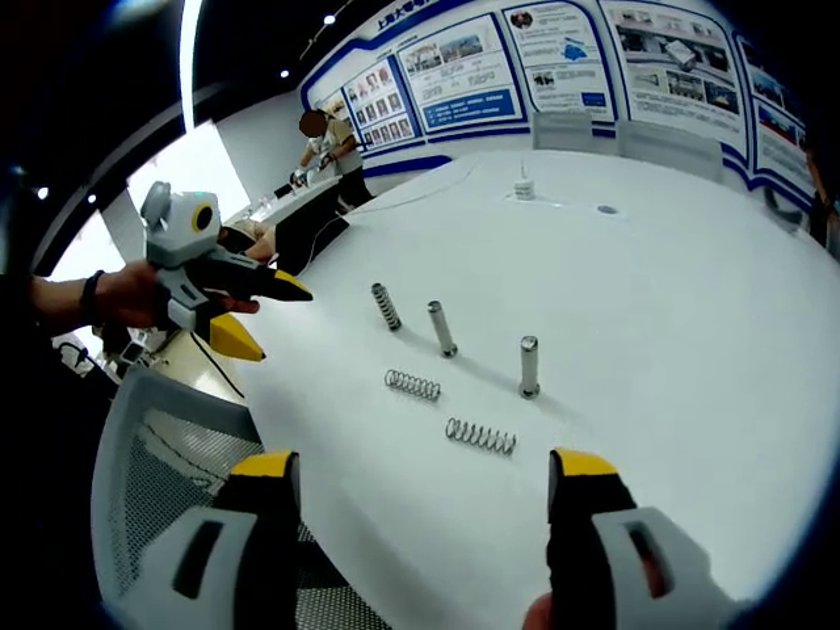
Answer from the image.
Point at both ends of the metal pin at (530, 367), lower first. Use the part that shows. (529, 398) and (529, 336)
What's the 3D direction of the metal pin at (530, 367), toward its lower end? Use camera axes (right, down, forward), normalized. (0.30, 0.74, 0.61)
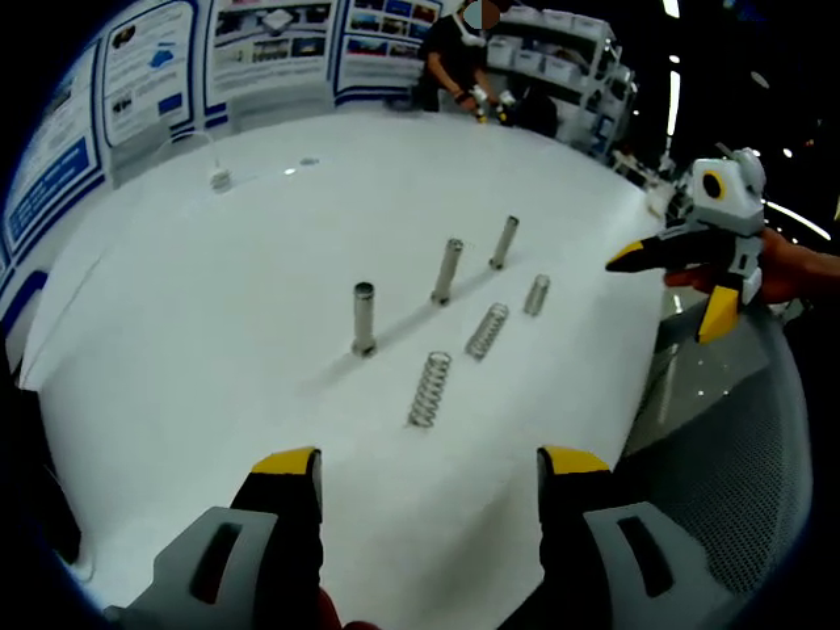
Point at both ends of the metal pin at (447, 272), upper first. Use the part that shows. (456, 238) and (438, 305)
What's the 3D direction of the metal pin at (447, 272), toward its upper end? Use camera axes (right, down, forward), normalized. (0.14, -0.65, -0.74)
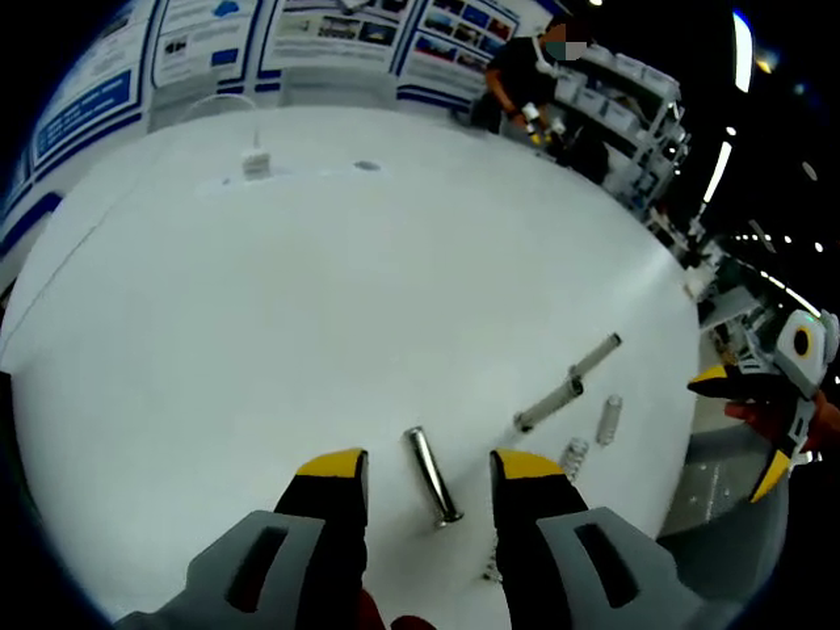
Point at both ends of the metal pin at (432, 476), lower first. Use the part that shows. (451, 523) and (413, 427)
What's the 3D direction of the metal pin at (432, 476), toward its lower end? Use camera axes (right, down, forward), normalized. (0.33, 0.70, -0.63)
